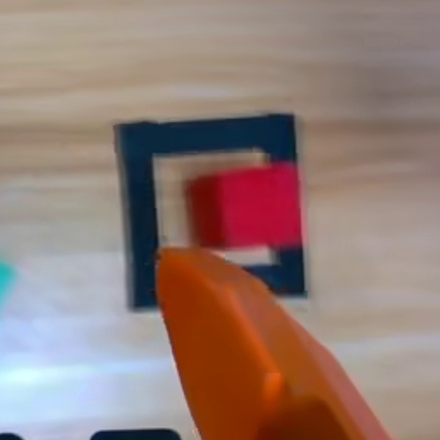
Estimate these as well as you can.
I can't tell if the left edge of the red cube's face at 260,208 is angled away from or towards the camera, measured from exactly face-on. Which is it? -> towards
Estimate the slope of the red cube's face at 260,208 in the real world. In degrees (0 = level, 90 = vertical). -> 1°
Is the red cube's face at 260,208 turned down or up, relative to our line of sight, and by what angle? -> 3° up
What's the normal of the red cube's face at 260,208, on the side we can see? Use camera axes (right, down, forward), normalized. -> [0.45, -0.03, -0.89]
